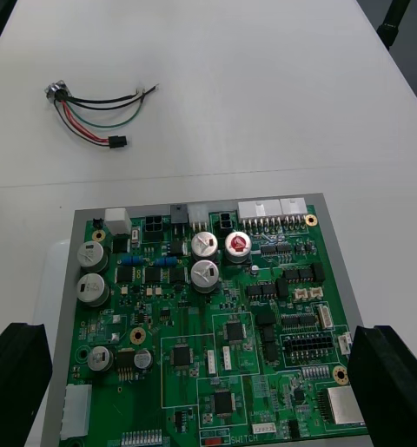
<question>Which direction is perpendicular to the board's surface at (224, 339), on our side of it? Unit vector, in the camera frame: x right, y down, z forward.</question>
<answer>[-0.01, -0.42, -0.91]</answer>
